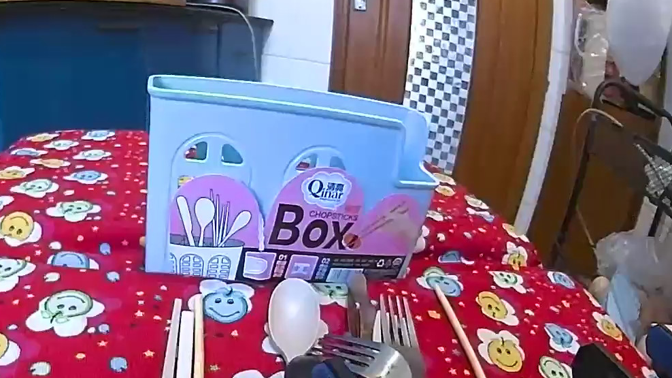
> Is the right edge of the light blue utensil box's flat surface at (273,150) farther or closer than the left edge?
farther
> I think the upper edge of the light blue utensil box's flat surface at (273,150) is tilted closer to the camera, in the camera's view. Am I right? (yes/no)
yes
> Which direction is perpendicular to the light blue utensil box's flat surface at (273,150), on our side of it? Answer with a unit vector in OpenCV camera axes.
[0.33, 0.38, -0.86]
